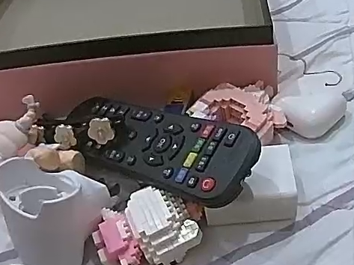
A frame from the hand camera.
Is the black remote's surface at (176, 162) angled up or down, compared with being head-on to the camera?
Up.
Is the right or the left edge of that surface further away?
Left.
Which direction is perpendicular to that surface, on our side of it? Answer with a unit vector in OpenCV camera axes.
(-0.48, -0.58, -0.66)
